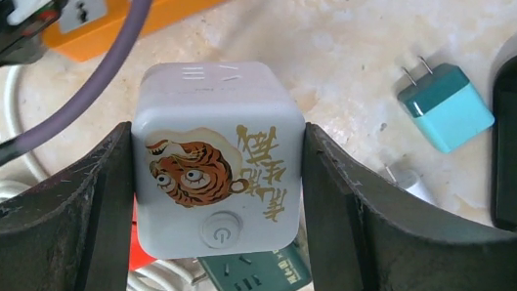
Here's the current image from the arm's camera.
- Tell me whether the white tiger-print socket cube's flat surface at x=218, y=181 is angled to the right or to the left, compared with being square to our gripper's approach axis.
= right
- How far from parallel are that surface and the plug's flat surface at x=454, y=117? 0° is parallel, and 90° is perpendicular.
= 16°
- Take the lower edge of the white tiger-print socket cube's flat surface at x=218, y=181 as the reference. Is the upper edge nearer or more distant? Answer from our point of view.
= nearer
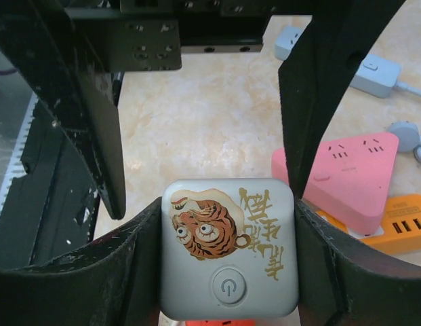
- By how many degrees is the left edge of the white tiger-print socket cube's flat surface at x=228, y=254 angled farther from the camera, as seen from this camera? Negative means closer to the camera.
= 0
